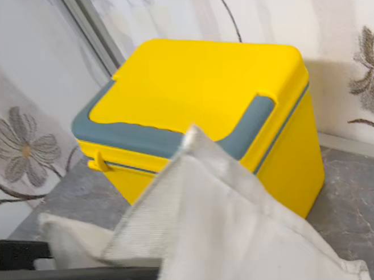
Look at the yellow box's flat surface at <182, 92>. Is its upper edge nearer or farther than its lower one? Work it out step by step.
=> Normal (right, down, forward): (-0.42, -0.74, -0.52)
Result: farther
